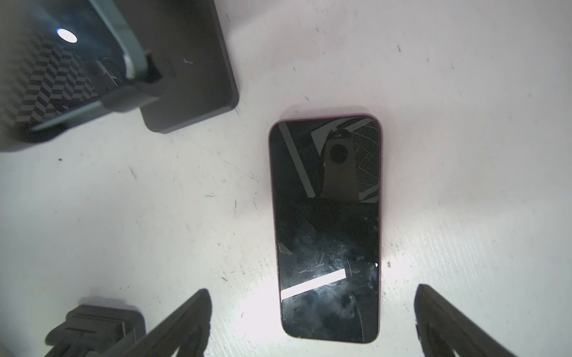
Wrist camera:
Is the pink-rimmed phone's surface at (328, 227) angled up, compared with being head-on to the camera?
no
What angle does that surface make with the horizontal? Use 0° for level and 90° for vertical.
2°
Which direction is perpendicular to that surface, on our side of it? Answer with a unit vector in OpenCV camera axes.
[-0.26, 0.12, -0.96]
